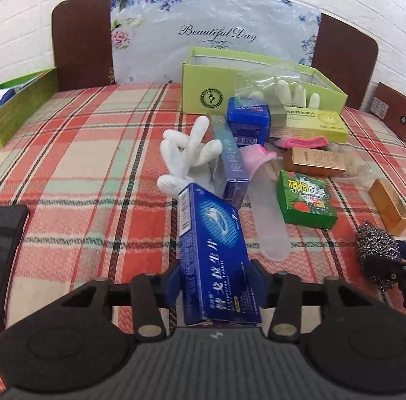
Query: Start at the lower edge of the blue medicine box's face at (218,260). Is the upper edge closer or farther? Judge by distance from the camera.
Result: farther
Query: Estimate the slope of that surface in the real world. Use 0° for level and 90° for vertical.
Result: 31°
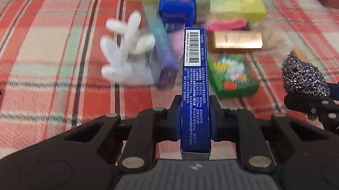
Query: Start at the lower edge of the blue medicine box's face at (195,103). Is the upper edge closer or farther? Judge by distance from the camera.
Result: farther
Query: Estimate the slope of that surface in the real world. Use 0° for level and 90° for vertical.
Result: 12°
